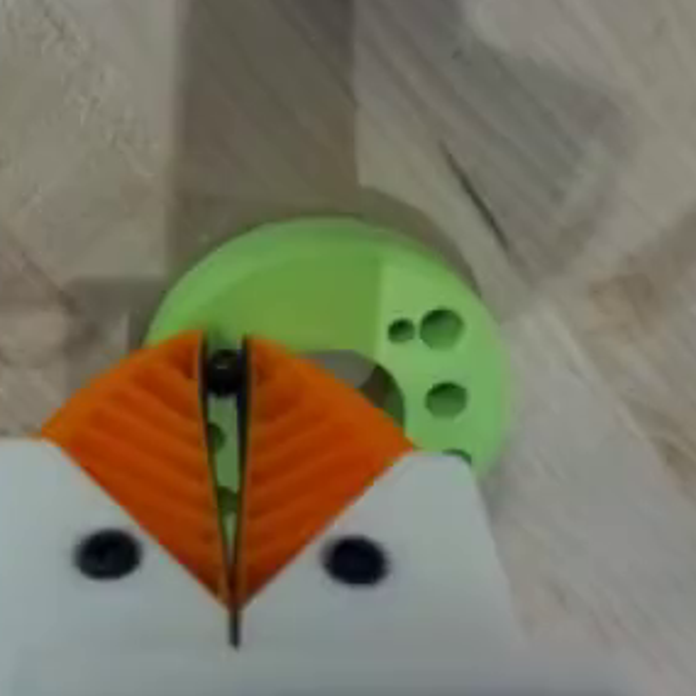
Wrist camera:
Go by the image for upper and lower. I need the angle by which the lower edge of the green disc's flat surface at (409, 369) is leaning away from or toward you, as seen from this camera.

away by 29 deg

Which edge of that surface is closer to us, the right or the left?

left

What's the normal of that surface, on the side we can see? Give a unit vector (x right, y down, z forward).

[0.16, 0.46, -0.88]

